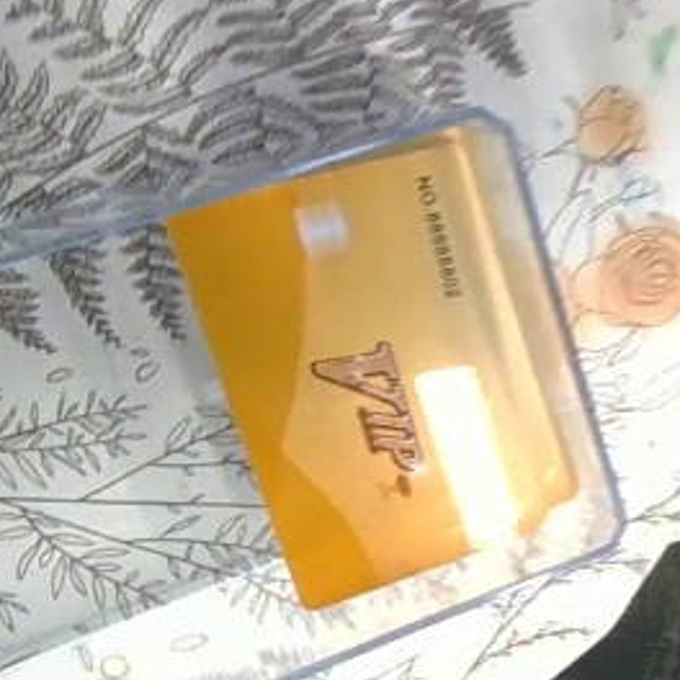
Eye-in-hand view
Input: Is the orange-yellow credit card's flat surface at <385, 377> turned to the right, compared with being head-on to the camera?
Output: yes
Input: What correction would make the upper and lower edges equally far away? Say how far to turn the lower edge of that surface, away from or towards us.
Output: turn it 13 deg towards us
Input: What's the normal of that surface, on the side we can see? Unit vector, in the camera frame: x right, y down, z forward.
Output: (0.13, 0.20, -0.97)
